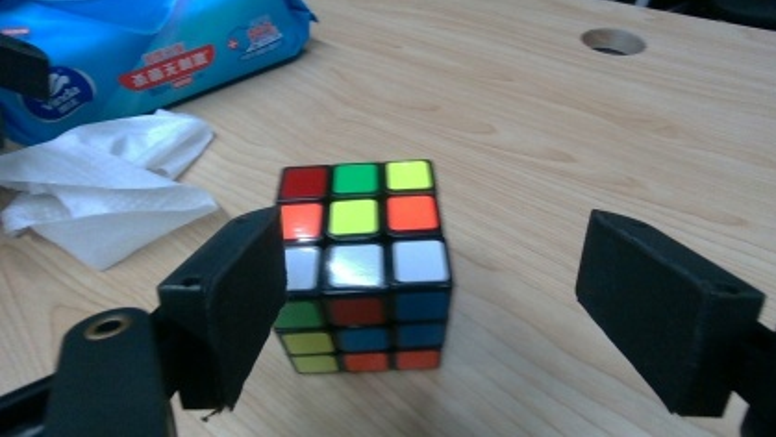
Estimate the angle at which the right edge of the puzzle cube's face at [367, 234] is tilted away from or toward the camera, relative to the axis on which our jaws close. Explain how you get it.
Normal (right, down, forward): x=-0.06, y=-0.64, z=-0.77
Line between the fingertips: x=1.00, y=0.01, z=0.00
Result: 3 degrees toward.
